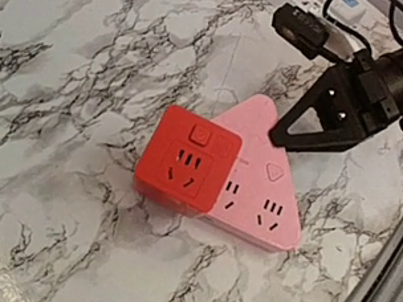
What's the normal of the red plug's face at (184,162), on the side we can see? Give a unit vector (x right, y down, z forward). (0.13, -0.21, -0.97)
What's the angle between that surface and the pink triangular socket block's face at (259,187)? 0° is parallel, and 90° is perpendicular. 4 degrees.
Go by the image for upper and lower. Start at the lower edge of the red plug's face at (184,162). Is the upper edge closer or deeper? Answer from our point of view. Deeper.
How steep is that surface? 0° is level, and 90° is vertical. 25 degrees.
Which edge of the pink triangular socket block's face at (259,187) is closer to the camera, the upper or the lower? Lower.
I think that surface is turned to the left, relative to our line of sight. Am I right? No.
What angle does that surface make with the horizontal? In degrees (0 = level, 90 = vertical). 22 degrees.
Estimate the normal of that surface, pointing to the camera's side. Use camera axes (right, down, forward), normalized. (0.18, -0.25, -0.95)
